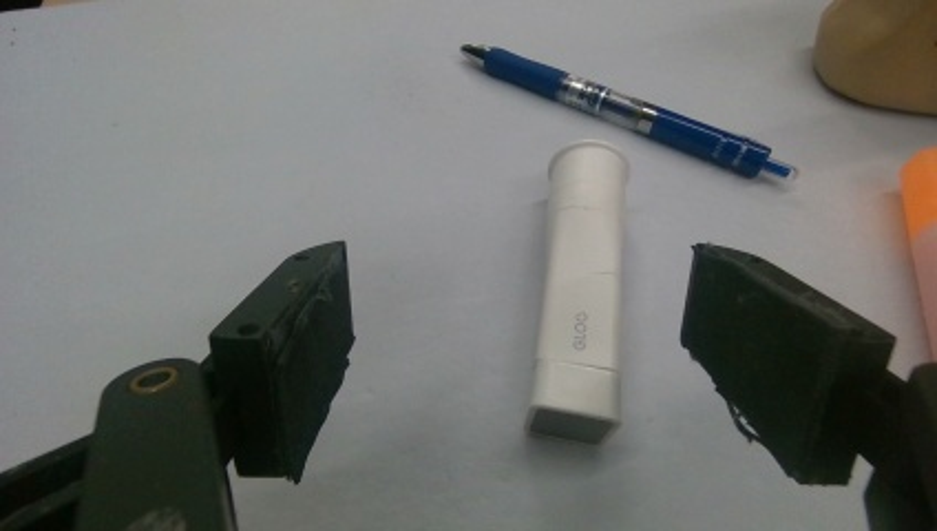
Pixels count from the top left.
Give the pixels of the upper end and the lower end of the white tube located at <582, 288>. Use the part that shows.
<593, 142> and <569, 437>
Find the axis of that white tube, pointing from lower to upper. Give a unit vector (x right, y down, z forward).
x=0.21, y=-0.78, z=0.59
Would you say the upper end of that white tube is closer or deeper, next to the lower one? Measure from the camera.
deeper
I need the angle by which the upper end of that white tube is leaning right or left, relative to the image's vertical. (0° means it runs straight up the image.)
right by 5°
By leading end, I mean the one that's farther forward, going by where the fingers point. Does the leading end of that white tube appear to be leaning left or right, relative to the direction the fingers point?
right
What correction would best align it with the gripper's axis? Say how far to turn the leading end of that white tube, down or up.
turn it down by 35°
